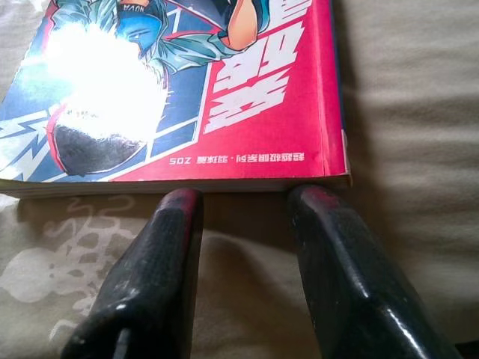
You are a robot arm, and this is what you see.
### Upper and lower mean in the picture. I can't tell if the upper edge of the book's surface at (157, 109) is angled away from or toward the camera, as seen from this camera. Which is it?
Away

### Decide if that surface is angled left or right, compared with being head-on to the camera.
Left

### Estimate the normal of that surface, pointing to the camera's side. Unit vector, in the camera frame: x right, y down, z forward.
(-0.20, -0.37, -0.91)

